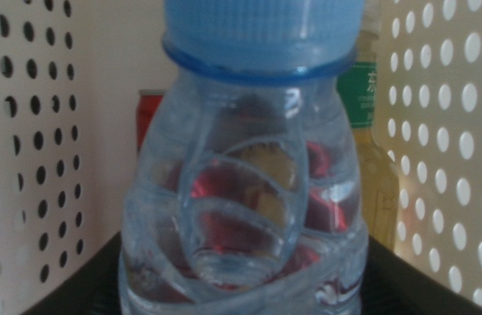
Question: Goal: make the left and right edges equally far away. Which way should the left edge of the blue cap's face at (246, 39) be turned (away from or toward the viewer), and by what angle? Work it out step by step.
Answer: Normal (right, down, forward): [-0.06, 0.34, -0.94]
Result: Turn it toward the viewer by 3°.

